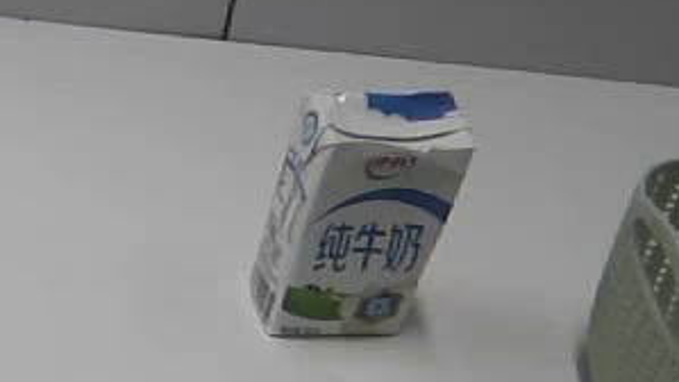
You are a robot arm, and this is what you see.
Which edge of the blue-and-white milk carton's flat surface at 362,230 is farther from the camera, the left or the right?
the right edge
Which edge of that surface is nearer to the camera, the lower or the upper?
the upper edge
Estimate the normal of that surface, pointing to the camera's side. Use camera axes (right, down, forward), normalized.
[0.28, 0.59, -0.76]
